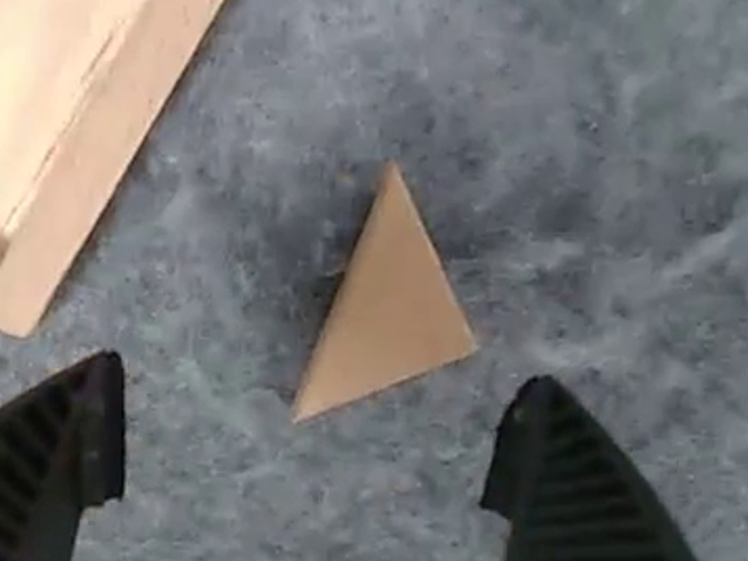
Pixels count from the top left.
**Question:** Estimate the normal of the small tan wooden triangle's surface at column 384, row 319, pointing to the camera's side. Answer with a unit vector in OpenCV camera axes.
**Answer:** x=0.10, y=0.27, z=-0.96

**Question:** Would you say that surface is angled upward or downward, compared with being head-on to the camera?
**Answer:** downward

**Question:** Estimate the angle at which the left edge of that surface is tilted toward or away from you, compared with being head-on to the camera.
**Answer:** 7 degrees toward me

